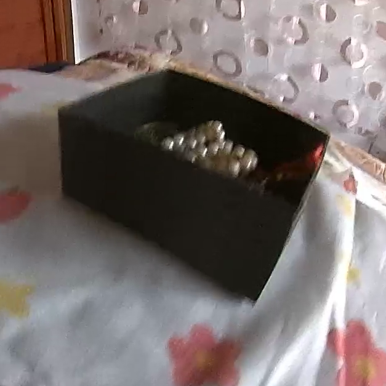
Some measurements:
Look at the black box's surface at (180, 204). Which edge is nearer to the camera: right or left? the right edge
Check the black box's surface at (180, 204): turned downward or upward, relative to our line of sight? downward
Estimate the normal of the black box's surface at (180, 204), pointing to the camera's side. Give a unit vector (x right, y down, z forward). [-0.45, 0.41, -0.79]
